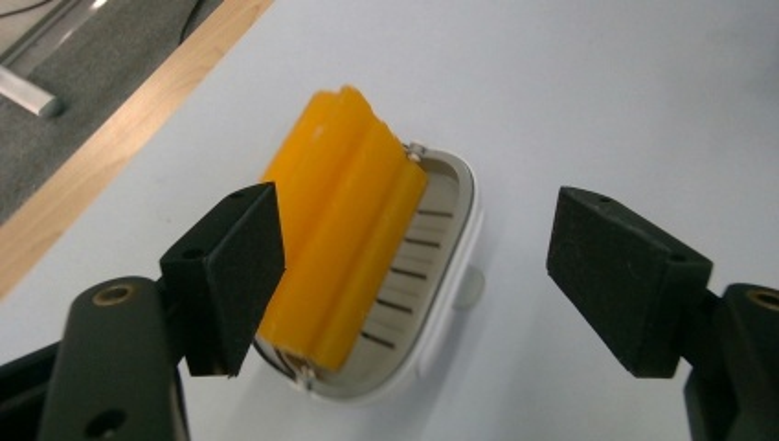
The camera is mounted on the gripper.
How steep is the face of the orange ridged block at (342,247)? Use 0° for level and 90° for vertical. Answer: 42°
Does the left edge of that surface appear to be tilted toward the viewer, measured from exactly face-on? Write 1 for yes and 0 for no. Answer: 1
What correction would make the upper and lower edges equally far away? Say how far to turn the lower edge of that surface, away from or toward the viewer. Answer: Turn it 1° away from the viewer
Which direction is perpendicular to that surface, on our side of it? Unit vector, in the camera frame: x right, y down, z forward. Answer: (0.57, -0.07, -0.82)
